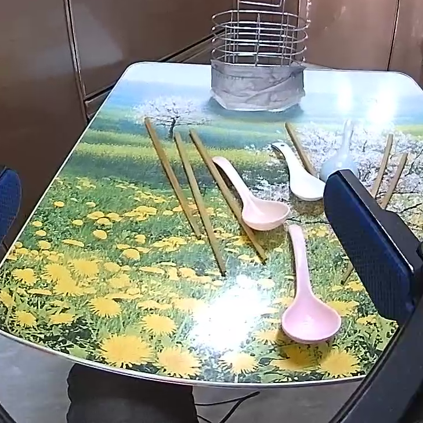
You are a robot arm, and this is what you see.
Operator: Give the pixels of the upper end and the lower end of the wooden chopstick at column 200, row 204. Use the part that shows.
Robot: column 175, row 132 and column 225, row 275
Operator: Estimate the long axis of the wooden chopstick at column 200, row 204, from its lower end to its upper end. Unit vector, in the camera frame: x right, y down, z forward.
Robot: [-0.26, -0.71, 0.65]
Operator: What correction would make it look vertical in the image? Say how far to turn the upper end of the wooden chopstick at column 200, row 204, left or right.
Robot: Turn it 19 deg right
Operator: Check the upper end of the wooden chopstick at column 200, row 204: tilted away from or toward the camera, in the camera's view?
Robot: Away from the camera
